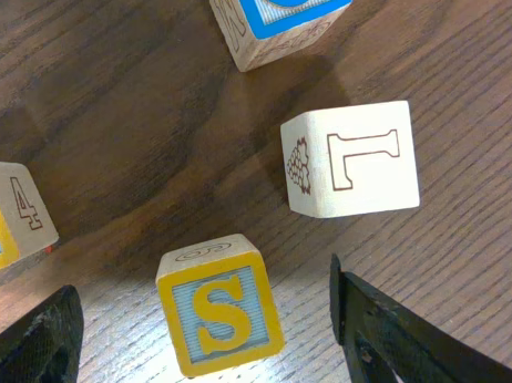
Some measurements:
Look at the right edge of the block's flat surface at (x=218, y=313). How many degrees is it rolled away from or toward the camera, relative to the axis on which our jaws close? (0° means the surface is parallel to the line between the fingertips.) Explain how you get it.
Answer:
Normal (right, down, forward): x=0.18, y=0.03, z=-0.98
Line between the fingertips: x=0.99, y=0.00, z=0.15
Result: Away by 2 degrees
